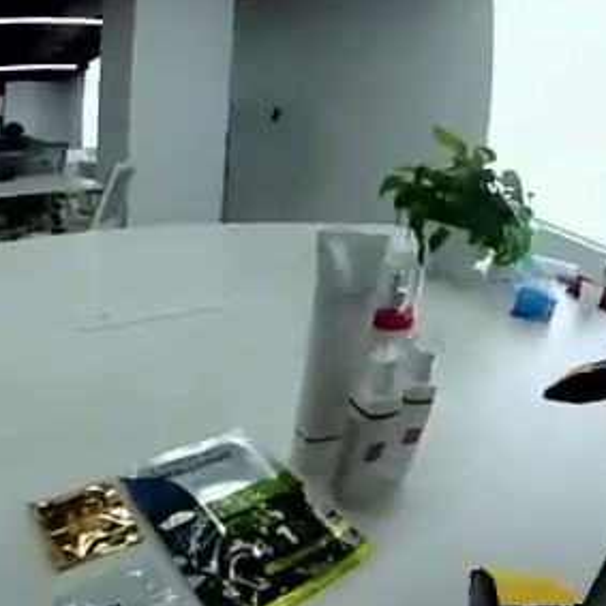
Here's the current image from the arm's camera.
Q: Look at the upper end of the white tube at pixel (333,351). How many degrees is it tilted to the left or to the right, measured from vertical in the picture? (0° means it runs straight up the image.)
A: right by 12°
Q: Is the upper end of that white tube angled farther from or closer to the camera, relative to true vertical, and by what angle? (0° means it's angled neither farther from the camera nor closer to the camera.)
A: farther by 3°
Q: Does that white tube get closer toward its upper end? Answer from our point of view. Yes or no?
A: yes
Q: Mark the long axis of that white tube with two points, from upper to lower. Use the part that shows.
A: (355,228) and (305,473)
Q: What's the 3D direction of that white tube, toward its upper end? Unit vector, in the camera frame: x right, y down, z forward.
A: (0.15, -0.95, -0.28)
